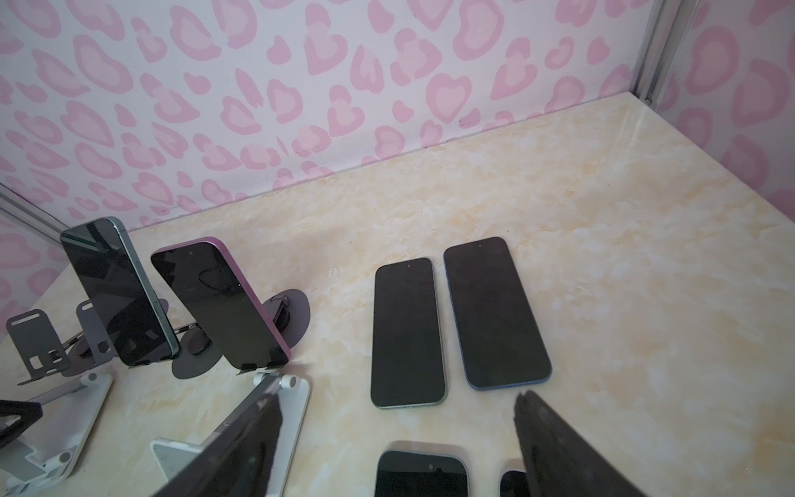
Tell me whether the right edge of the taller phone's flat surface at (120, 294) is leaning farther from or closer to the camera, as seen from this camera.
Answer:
Closer.
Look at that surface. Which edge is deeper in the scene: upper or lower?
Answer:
The lower edge.
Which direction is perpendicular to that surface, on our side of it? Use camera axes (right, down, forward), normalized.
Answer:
x=-0.11, y=0.25, z=-0.96
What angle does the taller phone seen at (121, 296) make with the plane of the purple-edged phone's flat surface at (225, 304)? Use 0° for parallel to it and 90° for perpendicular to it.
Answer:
17°.
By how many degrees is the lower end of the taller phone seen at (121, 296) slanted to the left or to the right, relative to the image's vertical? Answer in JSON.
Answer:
{"direction": "right", "degrees": 23}
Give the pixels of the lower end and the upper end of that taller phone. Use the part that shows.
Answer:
(152, 367) and (88, 220)
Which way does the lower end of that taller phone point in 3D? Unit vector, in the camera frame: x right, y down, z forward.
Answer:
x=0.19, y=0.95, z=0.23
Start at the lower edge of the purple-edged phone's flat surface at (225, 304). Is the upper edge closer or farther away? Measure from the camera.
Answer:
Closer.
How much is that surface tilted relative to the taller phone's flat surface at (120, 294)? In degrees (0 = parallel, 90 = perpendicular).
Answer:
17°.
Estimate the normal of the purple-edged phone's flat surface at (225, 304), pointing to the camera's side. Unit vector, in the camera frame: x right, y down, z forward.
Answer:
x=-0.07, y=0.52, z=-0.85
